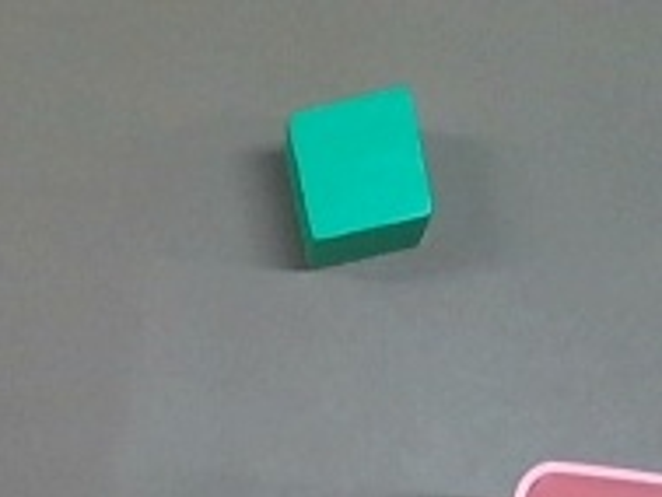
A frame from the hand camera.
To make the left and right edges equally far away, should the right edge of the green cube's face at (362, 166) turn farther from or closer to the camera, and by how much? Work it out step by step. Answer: Normal (right, down, forward): (0.04, -0.12, -0.99)
Result: turn it closer to the camera by 3 deg
